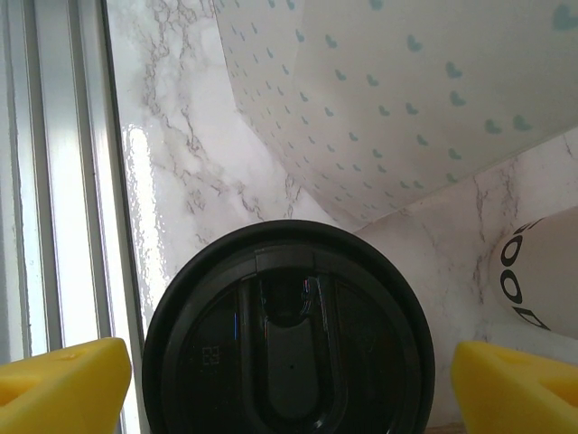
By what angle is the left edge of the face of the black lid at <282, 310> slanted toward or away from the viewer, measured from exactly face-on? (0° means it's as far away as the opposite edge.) away by 1°
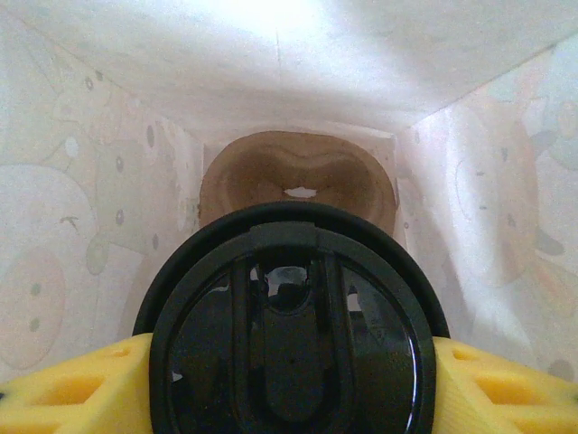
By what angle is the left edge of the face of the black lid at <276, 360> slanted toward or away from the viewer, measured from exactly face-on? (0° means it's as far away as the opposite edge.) toward by 1°
